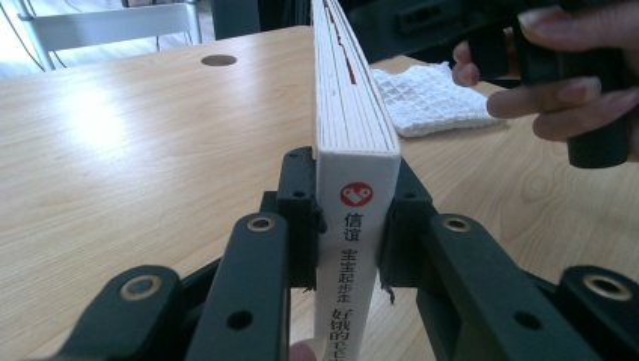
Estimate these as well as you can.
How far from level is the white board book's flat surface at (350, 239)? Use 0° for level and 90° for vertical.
81 deg

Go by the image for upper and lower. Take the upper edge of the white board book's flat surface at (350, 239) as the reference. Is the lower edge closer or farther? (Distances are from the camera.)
Farther

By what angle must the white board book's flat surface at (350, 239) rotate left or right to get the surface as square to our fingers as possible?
Turn it 1 deg right

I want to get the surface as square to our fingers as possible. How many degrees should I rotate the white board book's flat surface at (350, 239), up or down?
Turn it 12 deg up

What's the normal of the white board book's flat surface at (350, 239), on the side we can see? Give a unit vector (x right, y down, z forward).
[-0.03, 0.49, -0.87]

